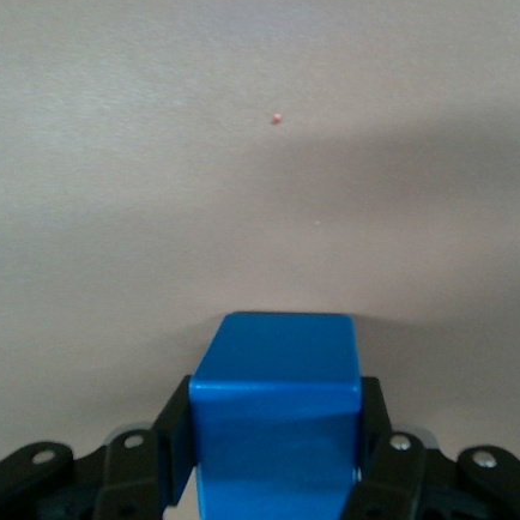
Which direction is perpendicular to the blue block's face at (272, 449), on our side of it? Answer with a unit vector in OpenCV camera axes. [-0.10, 0.23, -0.97]
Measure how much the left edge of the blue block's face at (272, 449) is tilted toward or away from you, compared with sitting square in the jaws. 0°
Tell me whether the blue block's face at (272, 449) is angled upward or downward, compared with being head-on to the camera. Down
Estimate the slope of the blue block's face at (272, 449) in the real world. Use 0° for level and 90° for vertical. 4°
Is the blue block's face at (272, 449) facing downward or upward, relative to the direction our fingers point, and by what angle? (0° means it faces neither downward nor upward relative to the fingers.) 3° down
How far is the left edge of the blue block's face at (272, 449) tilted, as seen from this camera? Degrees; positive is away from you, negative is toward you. 4
